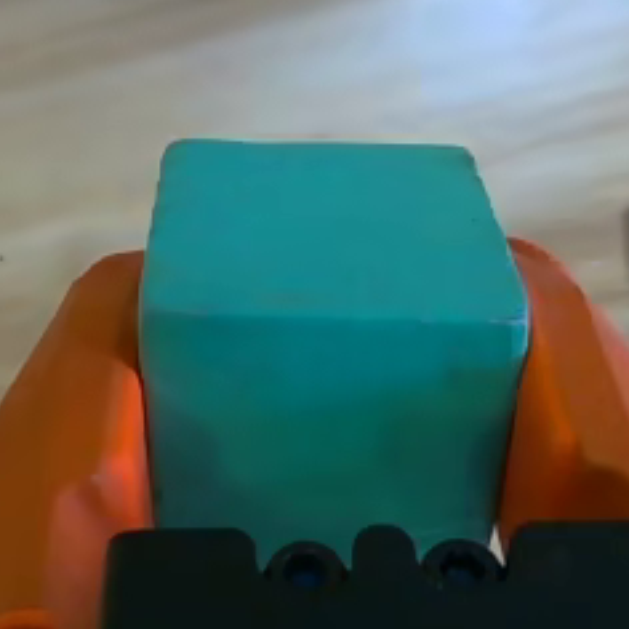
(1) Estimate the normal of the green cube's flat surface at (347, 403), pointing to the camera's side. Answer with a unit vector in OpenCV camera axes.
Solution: x=0.04, y=0.58, z=-0.81
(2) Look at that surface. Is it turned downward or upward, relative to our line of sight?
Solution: Downward.
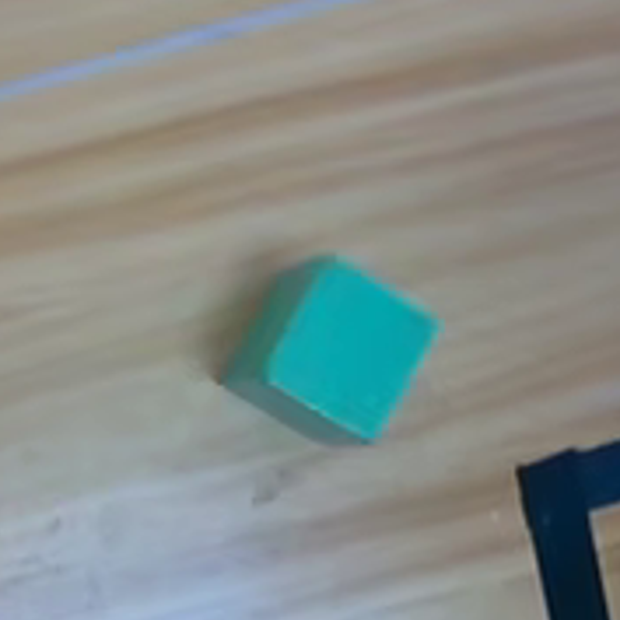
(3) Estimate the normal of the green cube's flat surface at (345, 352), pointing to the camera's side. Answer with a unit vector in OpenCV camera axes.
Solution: x=0.34, y=-0.09, z=-0.94
